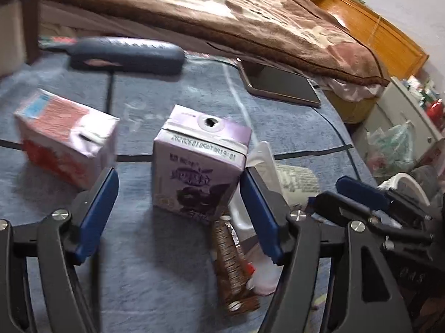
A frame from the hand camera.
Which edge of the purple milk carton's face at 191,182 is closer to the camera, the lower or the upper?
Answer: Upper.
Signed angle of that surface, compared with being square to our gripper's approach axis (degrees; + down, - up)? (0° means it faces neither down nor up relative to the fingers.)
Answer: 20
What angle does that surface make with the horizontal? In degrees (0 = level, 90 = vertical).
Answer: 85°.
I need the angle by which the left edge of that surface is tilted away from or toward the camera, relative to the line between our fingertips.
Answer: Away by 16°.
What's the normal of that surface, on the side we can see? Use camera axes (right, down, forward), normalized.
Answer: x=-0.13, y=0.72, z=-0.68
